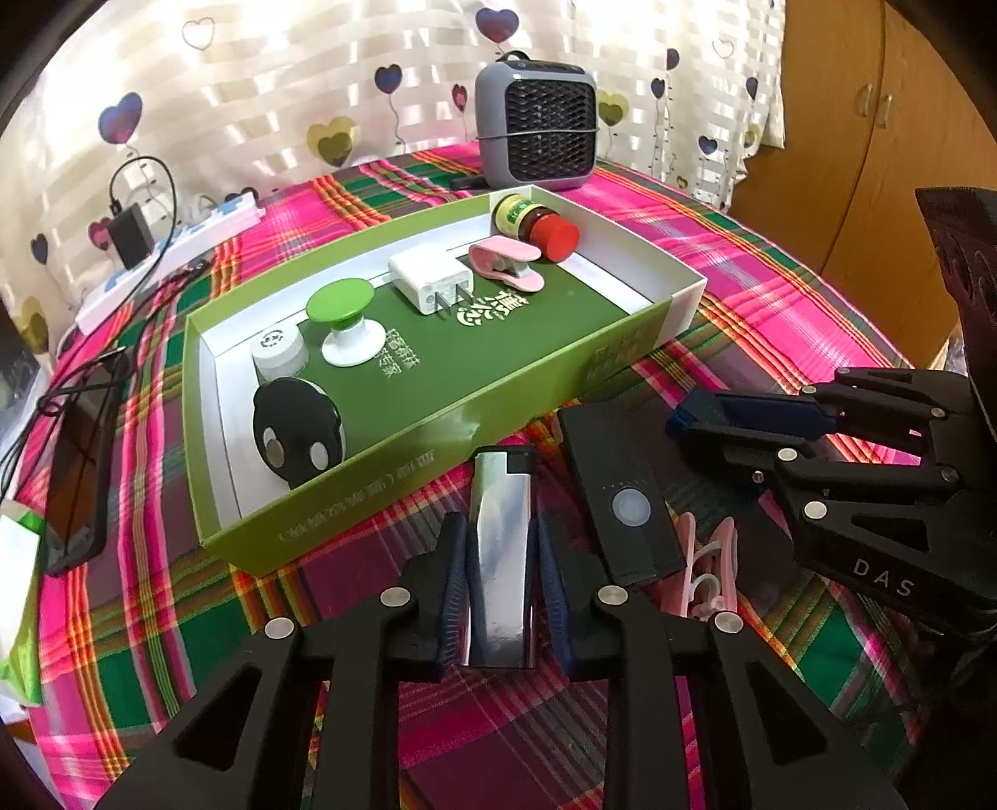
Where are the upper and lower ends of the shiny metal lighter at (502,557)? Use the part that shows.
(504,445) and (499,668)

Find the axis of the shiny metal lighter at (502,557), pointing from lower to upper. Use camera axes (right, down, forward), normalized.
[0.02, -0.76, 0.64]

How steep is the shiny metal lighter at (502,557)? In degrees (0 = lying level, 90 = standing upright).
1 degree

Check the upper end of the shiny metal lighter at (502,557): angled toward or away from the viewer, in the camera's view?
away from the viewer

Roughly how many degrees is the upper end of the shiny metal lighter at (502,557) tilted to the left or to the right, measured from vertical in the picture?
to the right by 1 degree

